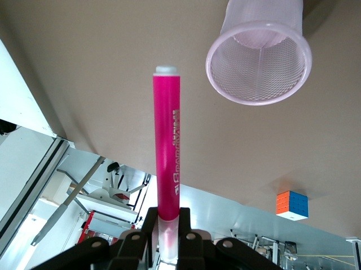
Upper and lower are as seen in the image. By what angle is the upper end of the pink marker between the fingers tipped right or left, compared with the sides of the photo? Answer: 1 deg left
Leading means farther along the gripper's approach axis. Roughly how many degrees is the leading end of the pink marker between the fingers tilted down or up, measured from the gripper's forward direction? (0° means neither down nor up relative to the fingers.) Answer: 75 deg down
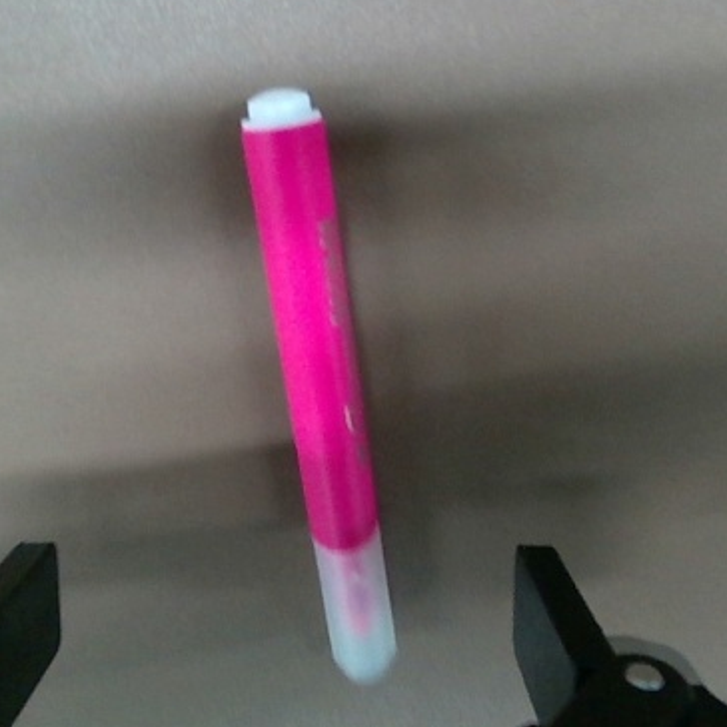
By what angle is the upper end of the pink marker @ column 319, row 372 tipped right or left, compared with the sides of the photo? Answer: 9 deg left
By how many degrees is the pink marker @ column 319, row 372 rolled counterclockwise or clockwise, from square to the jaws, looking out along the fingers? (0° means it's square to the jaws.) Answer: 7 deg counterclockwise
